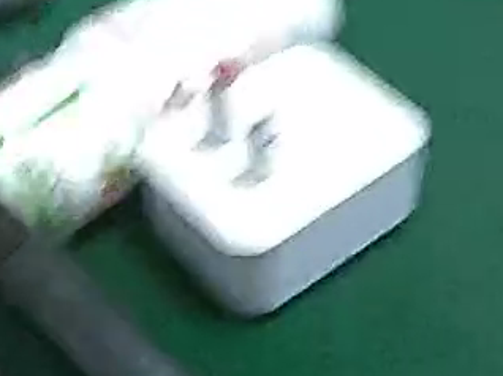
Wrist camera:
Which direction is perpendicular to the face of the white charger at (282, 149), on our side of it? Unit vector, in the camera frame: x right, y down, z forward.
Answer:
[-0.02, -0.63, -0.78]
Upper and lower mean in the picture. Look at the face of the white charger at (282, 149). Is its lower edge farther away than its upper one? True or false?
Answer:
False.
